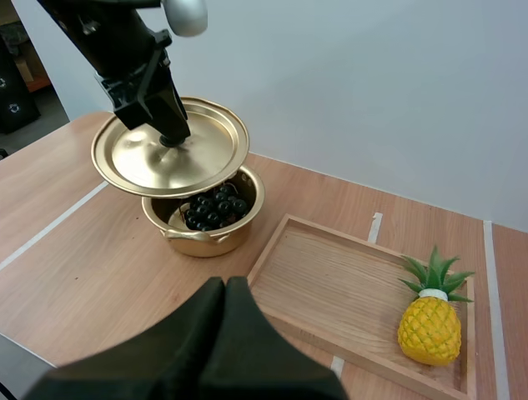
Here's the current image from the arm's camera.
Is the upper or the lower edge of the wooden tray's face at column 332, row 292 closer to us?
lower
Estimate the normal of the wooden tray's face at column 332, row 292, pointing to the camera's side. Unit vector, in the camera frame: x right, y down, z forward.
[0.03, -0.73, -0.68]
